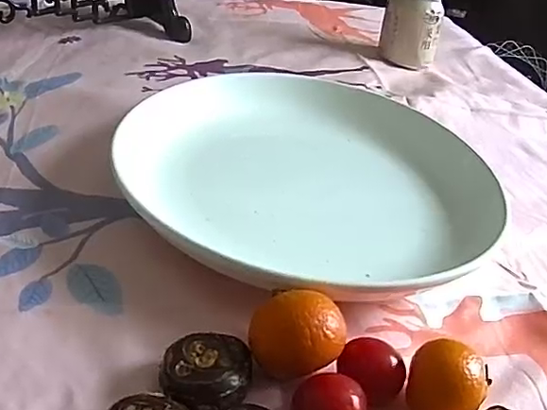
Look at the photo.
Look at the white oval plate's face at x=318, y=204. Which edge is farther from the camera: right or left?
the right edge
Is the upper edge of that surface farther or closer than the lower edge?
farther
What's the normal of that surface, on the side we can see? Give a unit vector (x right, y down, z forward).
x=0.13, y=-0.81, z=-0.57
